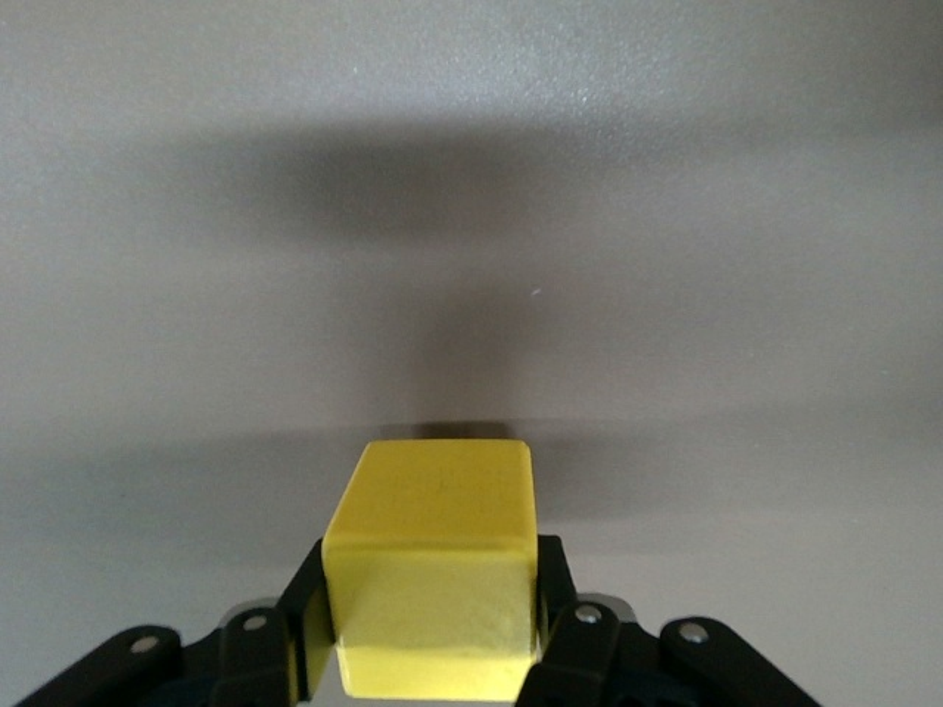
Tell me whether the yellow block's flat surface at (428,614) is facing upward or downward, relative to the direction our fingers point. Down
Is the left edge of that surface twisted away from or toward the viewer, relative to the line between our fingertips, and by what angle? 3 deg away
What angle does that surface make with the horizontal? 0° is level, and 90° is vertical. 2 deg
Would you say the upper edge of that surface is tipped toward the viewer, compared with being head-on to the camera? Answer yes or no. Yes
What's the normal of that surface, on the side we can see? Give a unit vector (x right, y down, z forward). x=-0.04, y=0.30, z=-0.95
